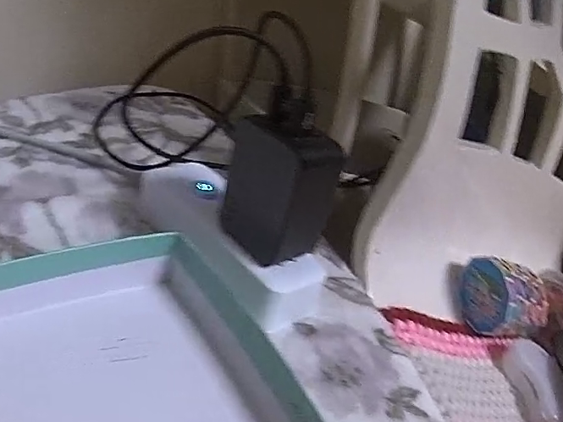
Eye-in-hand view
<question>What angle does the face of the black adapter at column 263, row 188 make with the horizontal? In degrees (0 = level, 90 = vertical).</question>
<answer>89 degrees</answer>
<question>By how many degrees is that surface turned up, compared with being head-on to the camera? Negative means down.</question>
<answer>-15</answer>
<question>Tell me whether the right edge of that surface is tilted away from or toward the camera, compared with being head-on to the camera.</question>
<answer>toward</answer>
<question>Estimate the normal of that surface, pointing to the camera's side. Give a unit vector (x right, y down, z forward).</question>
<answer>[-0.62, 0.22, -0.75]</answer>
